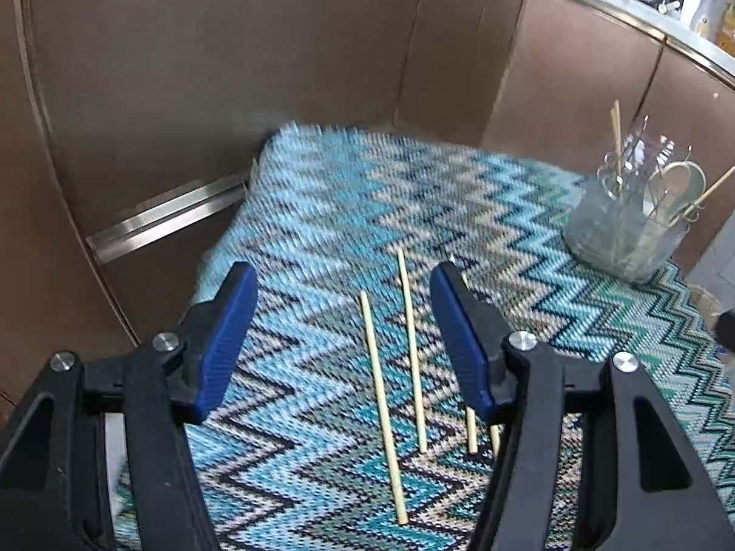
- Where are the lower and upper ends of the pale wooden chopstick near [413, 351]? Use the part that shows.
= [422, 453] and [400, 248]
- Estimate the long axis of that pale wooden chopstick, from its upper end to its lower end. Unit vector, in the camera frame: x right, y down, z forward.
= x=0.03, y=0.77, z=-0.63
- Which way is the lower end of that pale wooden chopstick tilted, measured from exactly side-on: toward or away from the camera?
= toward the camera
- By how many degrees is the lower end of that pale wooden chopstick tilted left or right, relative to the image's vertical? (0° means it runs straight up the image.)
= 6 degrees right
